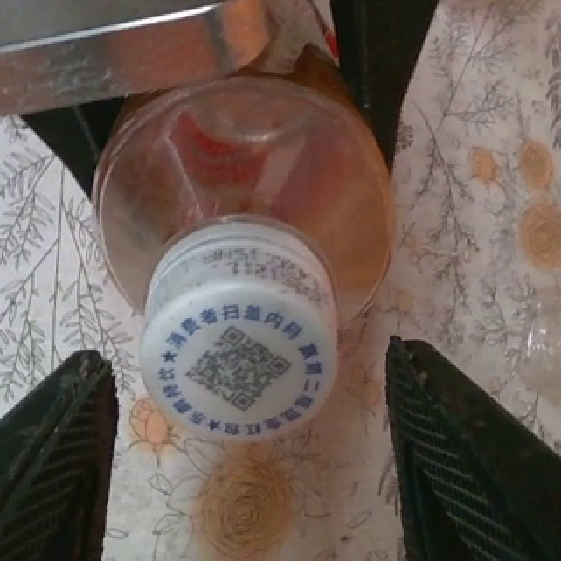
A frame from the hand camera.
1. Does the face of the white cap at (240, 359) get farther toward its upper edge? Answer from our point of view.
no
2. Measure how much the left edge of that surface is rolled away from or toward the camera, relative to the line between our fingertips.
0 degrees
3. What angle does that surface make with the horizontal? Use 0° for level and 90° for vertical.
39 degrees
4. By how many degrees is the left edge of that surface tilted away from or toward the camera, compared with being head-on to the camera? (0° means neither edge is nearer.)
0 degrees
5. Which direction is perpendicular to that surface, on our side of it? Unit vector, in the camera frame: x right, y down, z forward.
x=0.06, y=0.53, z=-0.85
